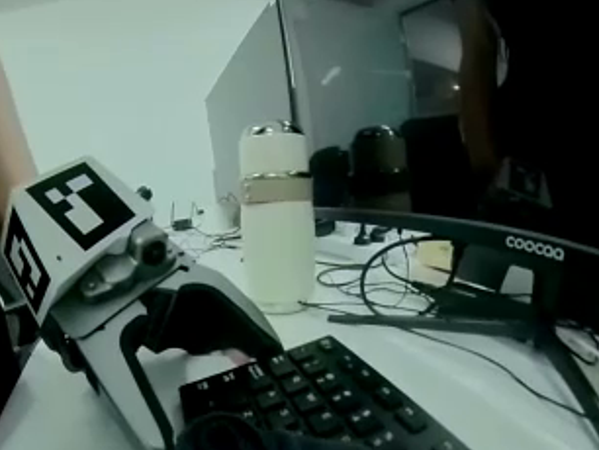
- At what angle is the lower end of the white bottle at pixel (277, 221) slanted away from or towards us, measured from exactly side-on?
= 7° away from us
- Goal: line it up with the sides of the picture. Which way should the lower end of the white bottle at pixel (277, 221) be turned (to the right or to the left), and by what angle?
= Turn it 1° to the left
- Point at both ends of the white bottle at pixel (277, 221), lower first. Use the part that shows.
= (277, 314) and (274, 122)
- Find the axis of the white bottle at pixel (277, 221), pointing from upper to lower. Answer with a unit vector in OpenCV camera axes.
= x=-0.01, y=0.99, z=0.12
